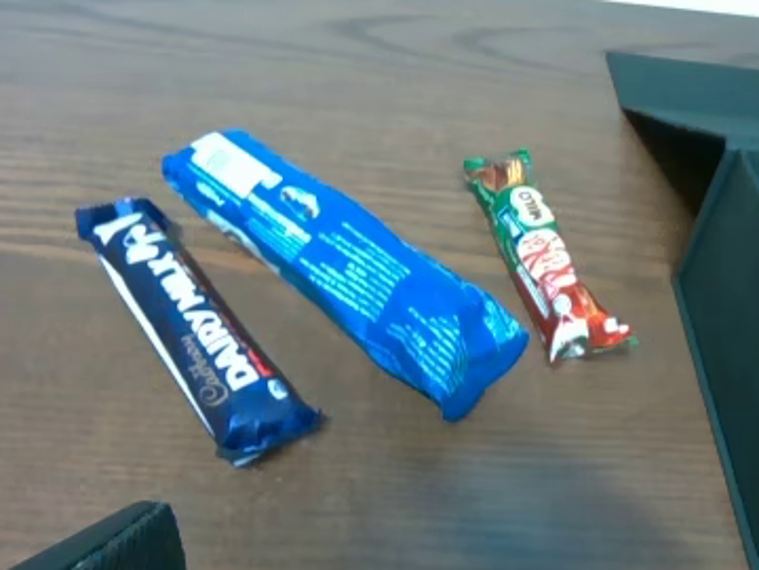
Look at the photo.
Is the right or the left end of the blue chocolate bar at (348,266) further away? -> Left
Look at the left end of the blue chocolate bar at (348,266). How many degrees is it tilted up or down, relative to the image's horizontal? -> Up by 38°
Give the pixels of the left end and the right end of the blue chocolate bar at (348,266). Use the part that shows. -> (181,138) and (499,383)
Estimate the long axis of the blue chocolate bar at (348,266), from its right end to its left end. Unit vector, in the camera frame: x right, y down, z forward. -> x=-0.71, y=-0.55, z=0.43
